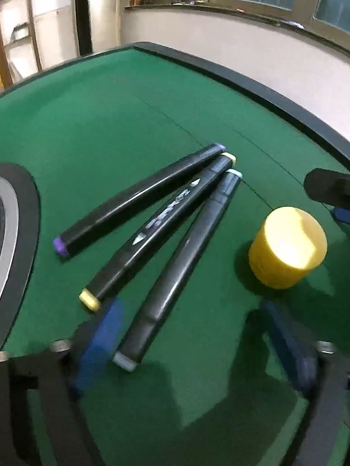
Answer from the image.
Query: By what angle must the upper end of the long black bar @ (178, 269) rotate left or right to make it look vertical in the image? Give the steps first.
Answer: Ends: upper (235, 170); lower (121, 367)
Result: Turn it 30° left.
